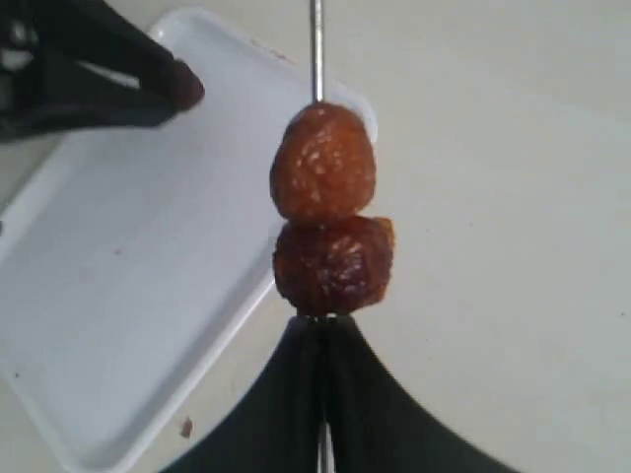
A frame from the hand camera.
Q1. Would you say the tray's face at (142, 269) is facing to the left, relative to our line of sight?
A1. yes

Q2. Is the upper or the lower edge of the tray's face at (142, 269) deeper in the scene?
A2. the upper edge

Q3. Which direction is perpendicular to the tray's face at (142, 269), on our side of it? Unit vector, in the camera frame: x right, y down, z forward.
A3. [-0.31, -0.24, -0.92]

